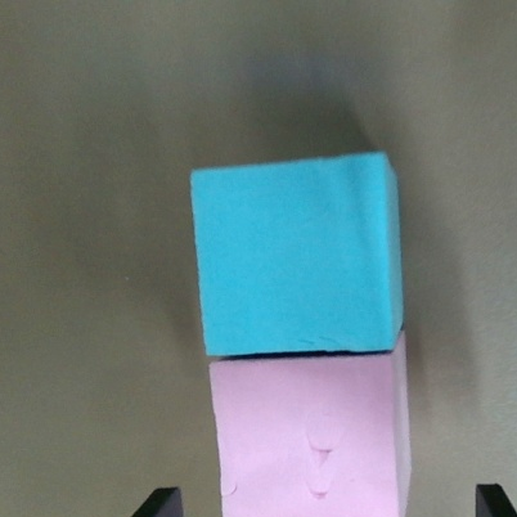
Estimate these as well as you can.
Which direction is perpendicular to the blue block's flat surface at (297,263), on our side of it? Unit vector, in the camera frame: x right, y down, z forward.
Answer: x=-0.32, y=0.01, z=-0.95
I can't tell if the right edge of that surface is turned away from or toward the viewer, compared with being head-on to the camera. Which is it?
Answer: toward
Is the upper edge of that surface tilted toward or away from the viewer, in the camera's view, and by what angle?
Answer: 1° toward
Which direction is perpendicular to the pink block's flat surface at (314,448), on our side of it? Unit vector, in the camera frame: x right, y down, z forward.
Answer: x=-0.33, y=0.04, z=-0.94
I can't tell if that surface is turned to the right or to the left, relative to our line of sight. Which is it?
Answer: left
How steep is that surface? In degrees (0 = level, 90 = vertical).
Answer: 1°
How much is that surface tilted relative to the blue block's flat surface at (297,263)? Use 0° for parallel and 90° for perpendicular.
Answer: 2°
